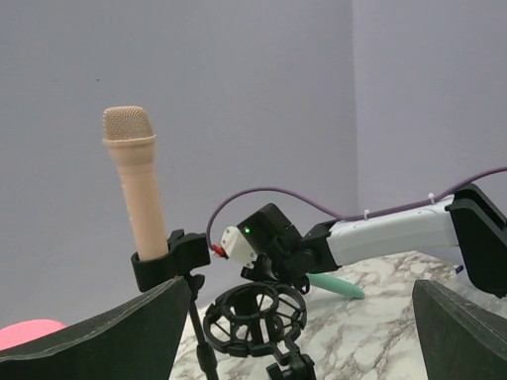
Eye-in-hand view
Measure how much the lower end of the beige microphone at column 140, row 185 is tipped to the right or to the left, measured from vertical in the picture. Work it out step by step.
Ends: lower column 157, row 258; upper column 122, row 107
Result: 13 degrees to the right
